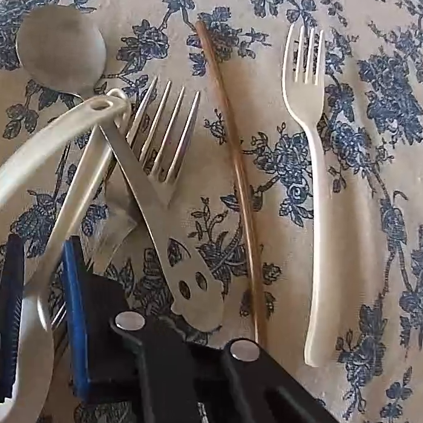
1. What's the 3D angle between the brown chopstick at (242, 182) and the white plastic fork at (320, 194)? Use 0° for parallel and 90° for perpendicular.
10 deg.
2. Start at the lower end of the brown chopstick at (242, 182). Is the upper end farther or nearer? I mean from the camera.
Farther.
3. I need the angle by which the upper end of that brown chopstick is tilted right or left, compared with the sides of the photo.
Left by 11 deg.
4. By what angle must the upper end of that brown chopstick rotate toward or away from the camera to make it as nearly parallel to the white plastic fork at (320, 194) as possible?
Turn it away from the camera by 5 deg.
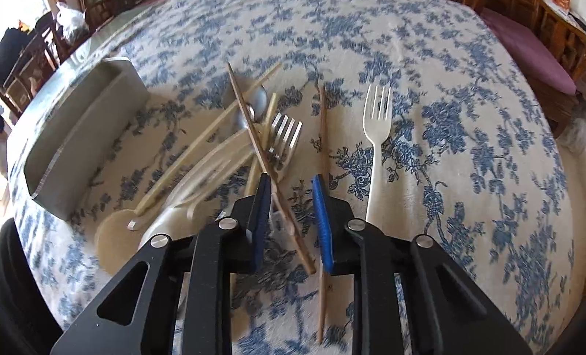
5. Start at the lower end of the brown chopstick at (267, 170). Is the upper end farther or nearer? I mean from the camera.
Farther.
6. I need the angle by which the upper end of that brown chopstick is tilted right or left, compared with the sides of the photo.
Left by 22 deg.
